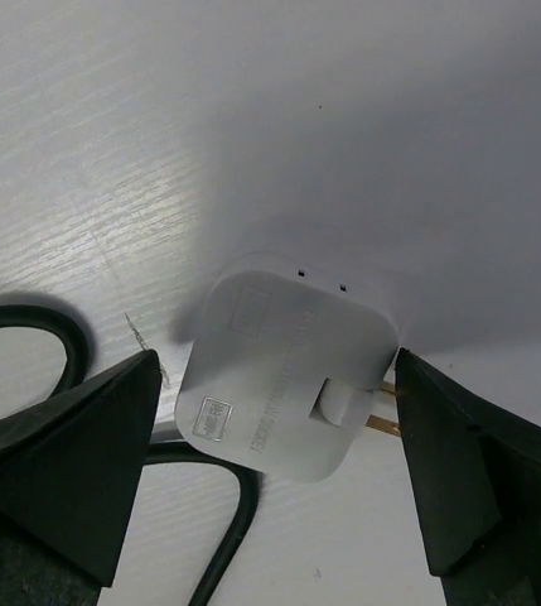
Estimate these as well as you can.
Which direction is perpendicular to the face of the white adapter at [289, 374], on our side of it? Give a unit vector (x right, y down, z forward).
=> (-0.05, 0.31, -0.95)
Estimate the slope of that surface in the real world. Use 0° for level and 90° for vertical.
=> 4°
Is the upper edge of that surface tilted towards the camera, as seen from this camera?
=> Yes
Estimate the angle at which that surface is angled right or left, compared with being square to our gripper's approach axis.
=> 0°
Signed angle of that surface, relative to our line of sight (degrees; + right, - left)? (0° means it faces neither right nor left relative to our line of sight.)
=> -1
